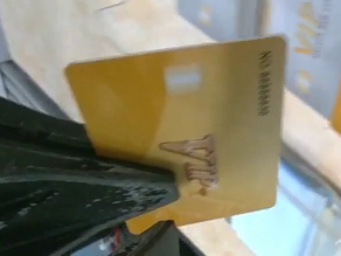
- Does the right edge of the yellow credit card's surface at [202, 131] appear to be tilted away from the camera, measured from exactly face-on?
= Yes
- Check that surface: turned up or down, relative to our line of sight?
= Down
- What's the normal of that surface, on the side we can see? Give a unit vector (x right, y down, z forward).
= [0.11, 0.72, -0.69]
